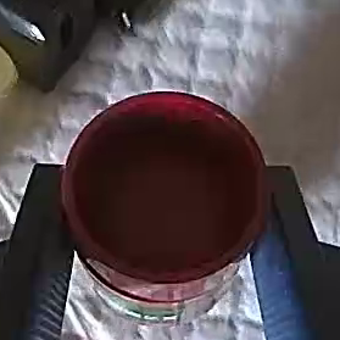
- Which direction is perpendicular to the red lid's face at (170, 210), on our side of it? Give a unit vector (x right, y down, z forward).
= (0.09, -0.42, -0.90)
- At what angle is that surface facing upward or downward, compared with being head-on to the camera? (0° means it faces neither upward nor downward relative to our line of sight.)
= Upward by 22°
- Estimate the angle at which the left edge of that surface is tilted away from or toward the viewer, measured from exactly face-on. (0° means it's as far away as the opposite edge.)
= Toward the viewer by 6°
